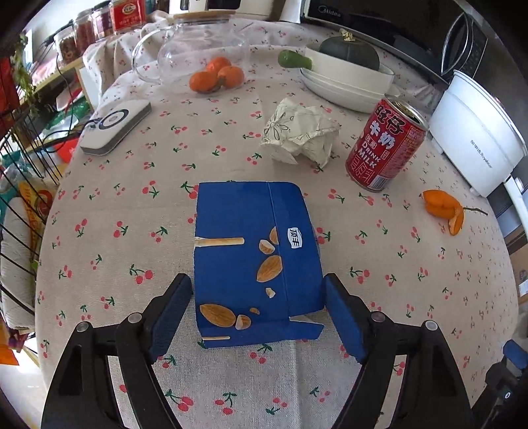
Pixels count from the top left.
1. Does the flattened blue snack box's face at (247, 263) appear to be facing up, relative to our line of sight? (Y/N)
Y
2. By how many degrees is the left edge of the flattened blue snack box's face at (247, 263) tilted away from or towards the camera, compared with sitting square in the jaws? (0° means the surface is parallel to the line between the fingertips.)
towards by 7°
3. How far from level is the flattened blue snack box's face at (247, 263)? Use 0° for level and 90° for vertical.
2°
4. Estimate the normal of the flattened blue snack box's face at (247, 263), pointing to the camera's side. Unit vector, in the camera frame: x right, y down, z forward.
[0.15, -0.50, -0.85]
